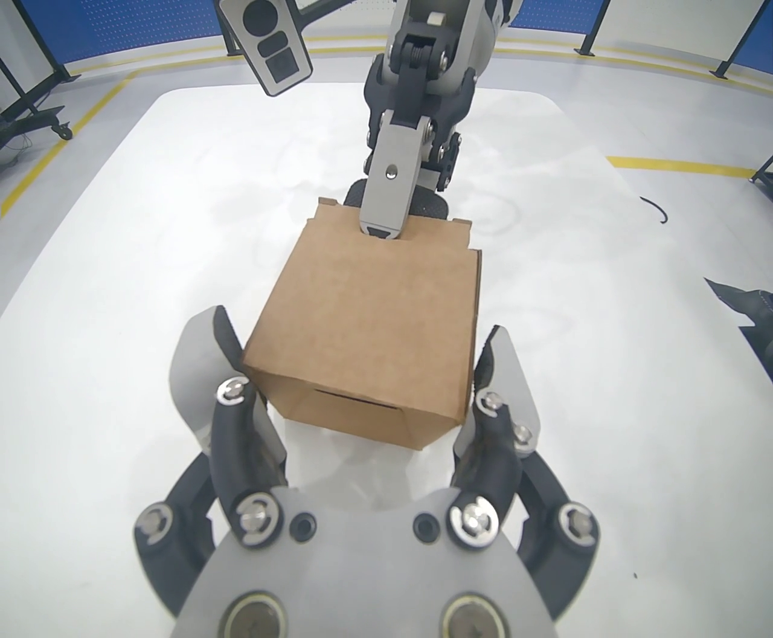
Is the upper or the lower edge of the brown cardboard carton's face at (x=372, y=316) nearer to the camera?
Lower.

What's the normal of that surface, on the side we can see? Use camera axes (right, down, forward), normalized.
[0.07, -0.56, -0.83]

